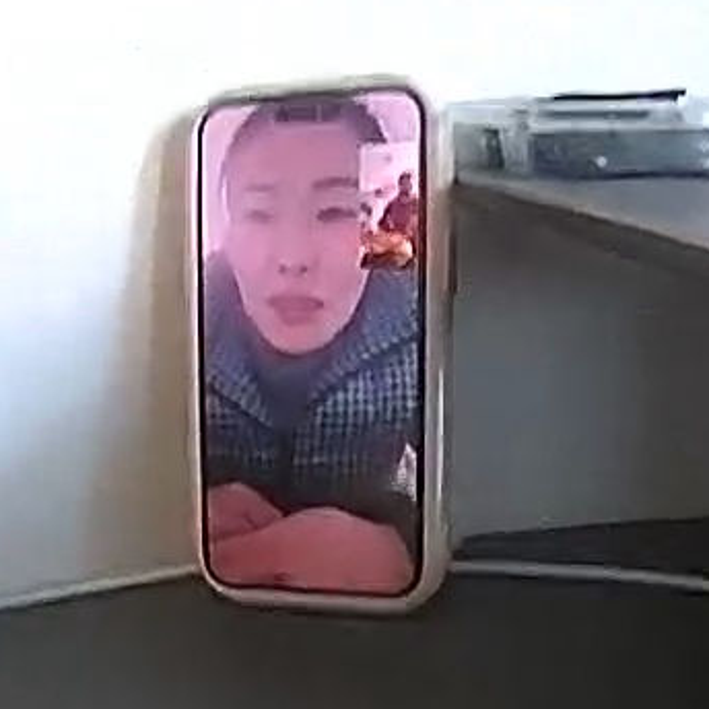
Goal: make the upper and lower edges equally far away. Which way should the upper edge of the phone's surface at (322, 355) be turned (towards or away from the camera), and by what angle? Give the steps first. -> Normal (right, down, forward): x=-0.42, y=0.01, z=-0.91
Result: turn it 1° away from the camera
